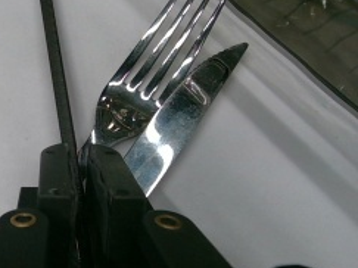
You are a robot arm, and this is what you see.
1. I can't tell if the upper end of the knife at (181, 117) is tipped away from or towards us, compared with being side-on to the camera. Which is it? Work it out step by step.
Ends: upper (237, 39); lower (132, 185)
Axis, lower to upper (right, down, forward): x=0.50, y=-0.76, z=0.42
Result: away
